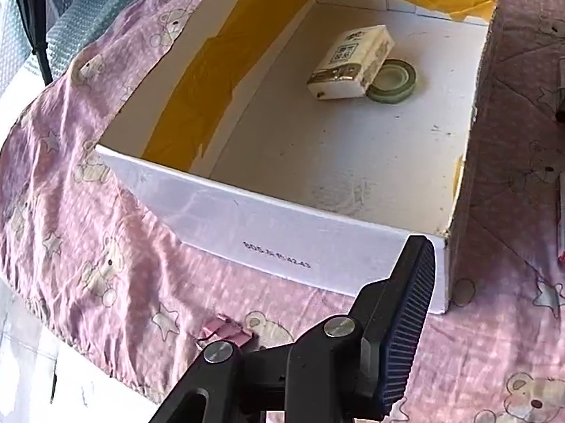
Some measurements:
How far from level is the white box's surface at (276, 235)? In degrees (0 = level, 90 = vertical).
89 deg
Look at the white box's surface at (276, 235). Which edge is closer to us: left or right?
Right
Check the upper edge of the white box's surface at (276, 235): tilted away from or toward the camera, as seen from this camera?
Toward
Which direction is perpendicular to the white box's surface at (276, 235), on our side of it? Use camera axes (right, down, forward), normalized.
x=-0.38, y=0.86, z=-0.35
